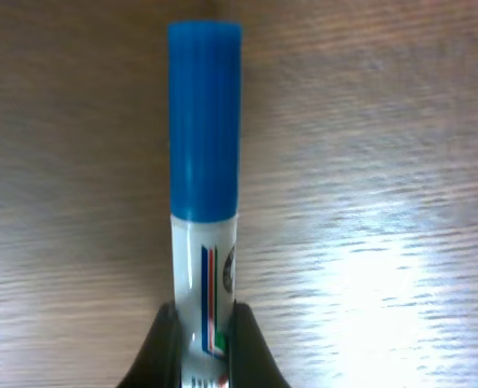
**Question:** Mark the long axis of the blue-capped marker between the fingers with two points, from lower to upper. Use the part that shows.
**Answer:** (202, 386) and (205, 20)

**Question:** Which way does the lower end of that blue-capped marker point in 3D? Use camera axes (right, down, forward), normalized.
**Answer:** x=-0.03, y=0.98, z=0.21

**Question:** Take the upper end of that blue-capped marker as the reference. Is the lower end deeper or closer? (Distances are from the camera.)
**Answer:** Deeper

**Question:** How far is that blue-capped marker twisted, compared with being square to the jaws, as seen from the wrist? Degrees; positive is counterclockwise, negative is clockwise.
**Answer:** 0

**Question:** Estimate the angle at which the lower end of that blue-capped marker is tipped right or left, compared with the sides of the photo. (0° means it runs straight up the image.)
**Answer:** Left by 1 degree

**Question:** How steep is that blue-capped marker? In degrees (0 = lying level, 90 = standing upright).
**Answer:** 9 degrees

